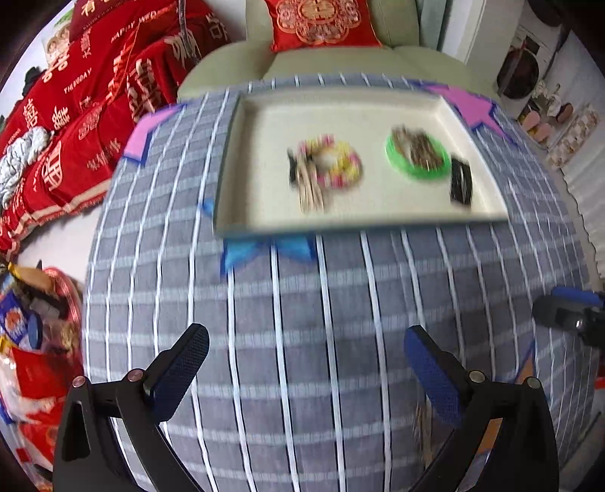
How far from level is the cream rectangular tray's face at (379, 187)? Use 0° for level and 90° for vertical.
0°
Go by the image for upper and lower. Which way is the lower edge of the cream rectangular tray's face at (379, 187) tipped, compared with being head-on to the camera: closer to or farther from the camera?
closer
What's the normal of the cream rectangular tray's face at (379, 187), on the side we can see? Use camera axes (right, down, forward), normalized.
(-0.05, -0.38, -0.92)
